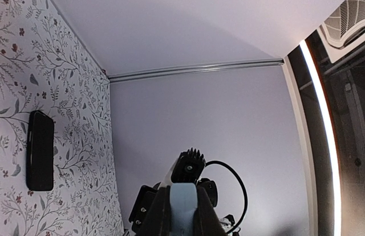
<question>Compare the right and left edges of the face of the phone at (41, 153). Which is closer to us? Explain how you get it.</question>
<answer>Normal (right, down, forward): [0.99, -0.12, 0.05]
Result: The left edge</answer>
